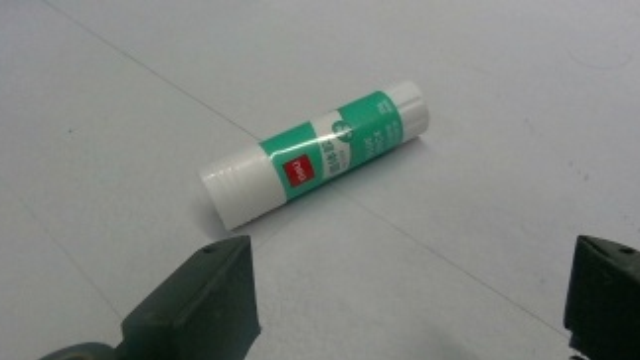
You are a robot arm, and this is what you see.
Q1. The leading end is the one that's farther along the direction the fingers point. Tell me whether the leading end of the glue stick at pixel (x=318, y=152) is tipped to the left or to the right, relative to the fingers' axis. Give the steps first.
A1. Ends: right (x=423, y=102); left (x=212, y=203)
Axis, left to right (right, down, forward): [0.87, -0.44, 0.23]
Fingers: [0.11, -0.18, 0.98]
Result: to the right

